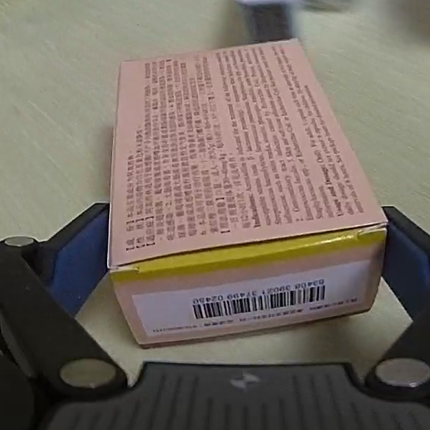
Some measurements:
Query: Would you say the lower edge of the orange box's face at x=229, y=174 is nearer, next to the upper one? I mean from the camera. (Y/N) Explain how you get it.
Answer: Normal (right, down, forward): x=-0.12, y=-0.66, z=-0.74
Result: Y
